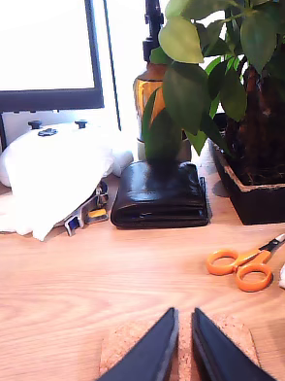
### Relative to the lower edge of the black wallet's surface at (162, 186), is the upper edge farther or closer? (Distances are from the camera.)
farther

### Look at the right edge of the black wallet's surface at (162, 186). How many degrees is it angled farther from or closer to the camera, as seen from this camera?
7 degrees closer

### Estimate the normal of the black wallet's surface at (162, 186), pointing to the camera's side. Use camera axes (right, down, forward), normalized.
[-0.08, -0.87, -0.48]

